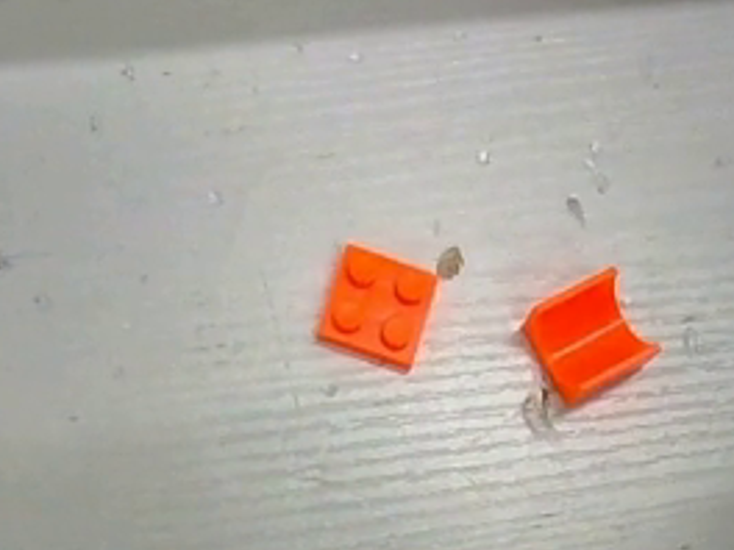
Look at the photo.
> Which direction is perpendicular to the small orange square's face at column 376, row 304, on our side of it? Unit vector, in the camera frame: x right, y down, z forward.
(0.07, -0.39, -0.92)
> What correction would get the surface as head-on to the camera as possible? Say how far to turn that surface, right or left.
Turn it left by 5 degrees.
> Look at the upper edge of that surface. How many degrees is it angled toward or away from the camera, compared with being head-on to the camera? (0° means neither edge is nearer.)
Away by 21 degrees.
